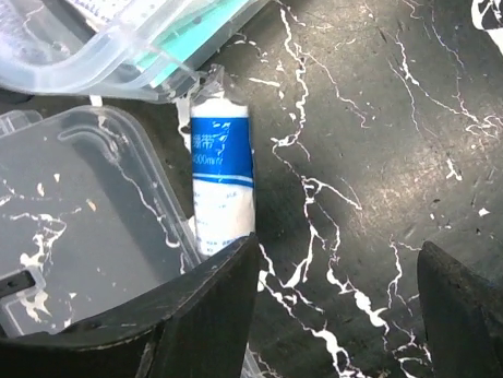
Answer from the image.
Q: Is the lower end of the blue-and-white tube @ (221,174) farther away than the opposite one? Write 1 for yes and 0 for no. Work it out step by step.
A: Ends: lower (225,254); upper (218,93)
Axis, upper to lower (right, down, forward): [0.03, 0.98, 0.17]
Result: 1
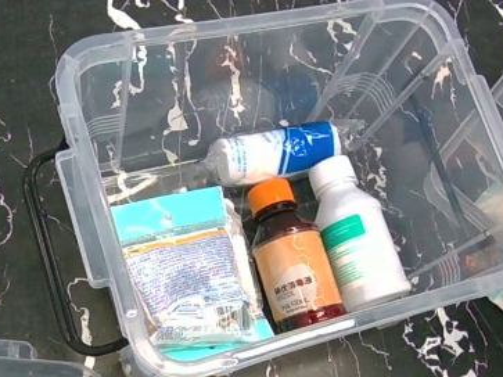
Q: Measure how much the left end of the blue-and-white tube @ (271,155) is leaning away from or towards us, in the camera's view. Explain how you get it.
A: Ends: left (205,170); right (340,139)
Axis, right to left (right, down, forward): [-0.94, 0.21, -0.28]
Result: 19° towards
